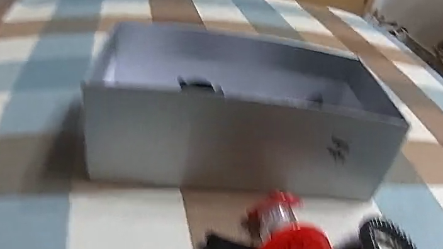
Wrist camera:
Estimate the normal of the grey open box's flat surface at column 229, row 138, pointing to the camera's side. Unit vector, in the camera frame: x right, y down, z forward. x=0.07, y=0.54, z=-0.84
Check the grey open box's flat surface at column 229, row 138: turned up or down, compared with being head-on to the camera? down
